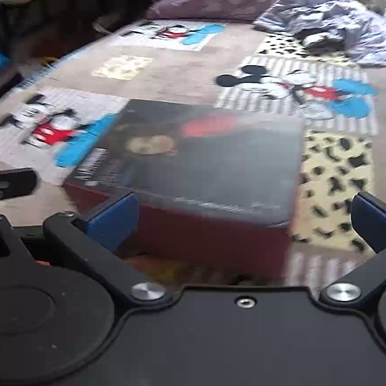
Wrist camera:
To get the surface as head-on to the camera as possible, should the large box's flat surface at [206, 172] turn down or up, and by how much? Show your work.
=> Normal (right, down, forward): [-0.11, -0.68, -0.73]
Result: Turn it 46° down.
